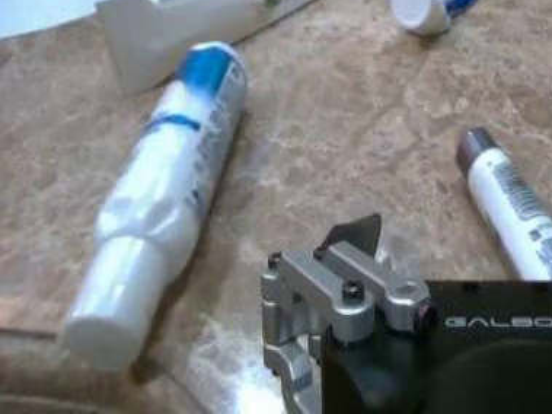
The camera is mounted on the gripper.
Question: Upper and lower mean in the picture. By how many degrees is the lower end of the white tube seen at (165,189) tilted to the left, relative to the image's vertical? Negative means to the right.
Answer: 24

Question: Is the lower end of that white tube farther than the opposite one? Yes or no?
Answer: No.

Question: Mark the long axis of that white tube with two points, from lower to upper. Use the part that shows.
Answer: (88,364) and (227,46)

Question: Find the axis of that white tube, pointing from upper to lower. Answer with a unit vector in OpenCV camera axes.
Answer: [-0.20, 0.74, -0.64]

